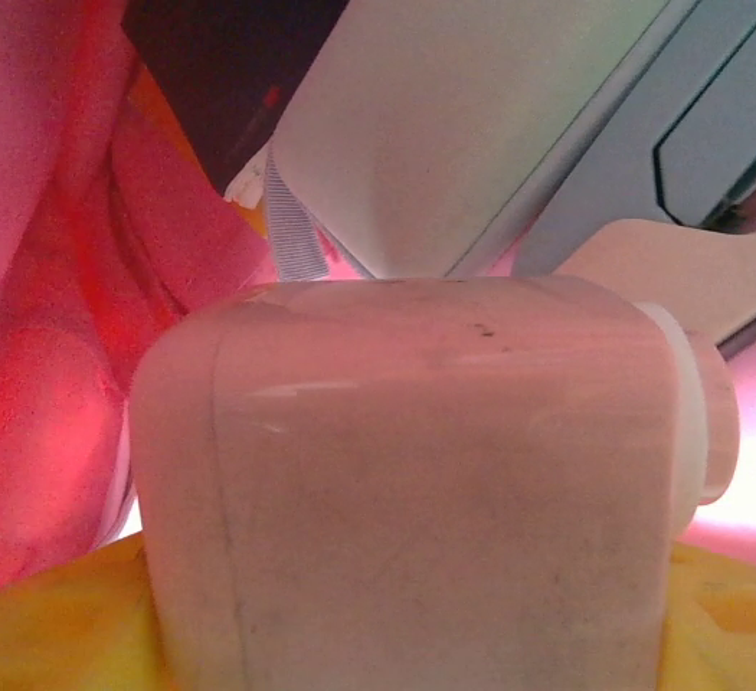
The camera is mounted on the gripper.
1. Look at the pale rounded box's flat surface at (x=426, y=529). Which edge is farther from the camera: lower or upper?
the lower edge
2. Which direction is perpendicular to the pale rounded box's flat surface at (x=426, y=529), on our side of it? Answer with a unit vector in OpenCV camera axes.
[-0.02, 0.20, -0.98]
